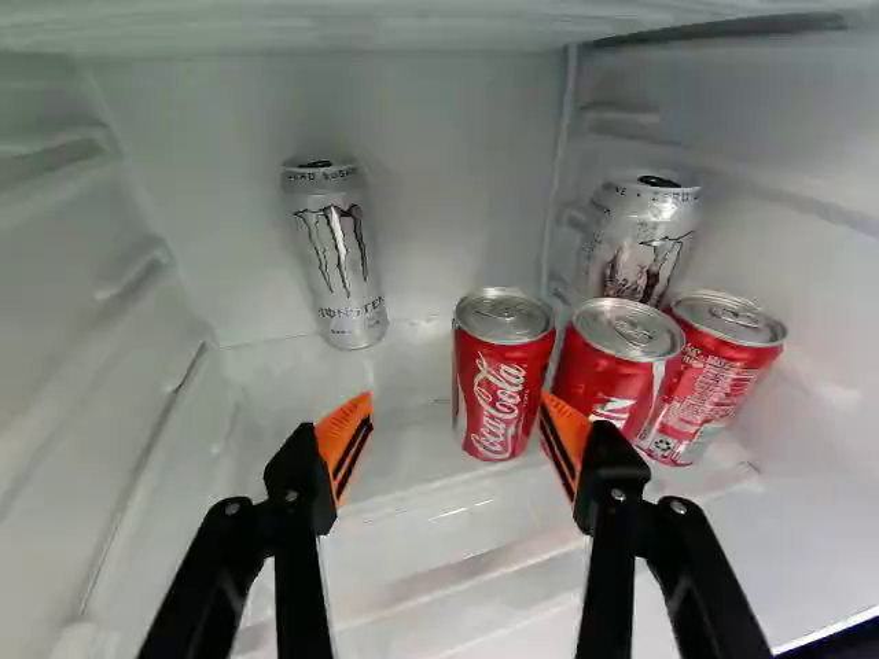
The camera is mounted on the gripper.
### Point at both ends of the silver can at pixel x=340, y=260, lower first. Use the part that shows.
x=359, y=348 and x=318, y=157

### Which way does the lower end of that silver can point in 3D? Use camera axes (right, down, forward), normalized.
(0.02, 0.81, 0.58)

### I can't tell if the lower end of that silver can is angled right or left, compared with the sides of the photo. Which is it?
Right.

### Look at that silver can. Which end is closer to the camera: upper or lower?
Upper.

